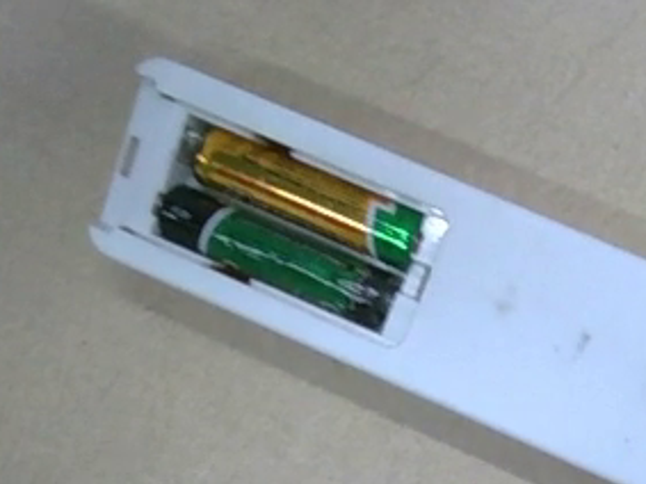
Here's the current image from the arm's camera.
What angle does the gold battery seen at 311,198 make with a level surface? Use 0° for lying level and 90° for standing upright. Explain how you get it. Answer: Ends: right 417,245; left 198,147
Axis, left to right (right, down, forward): [0.82, 0.35, -0.45]
Up: [-0.38, -0.13, -0.91]
Result: 3 degrees
